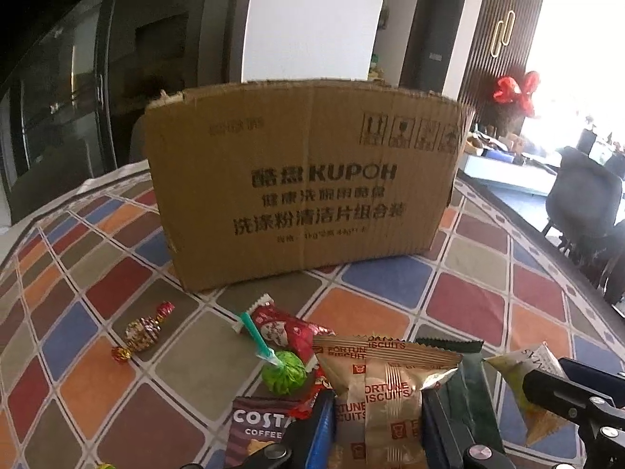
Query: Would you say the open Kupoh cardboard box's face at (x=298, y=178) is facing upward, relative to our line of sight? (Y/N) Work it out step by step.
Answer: Normal (right, down, forward): x=0.24, y=0.55, z=-0.80
Result: N
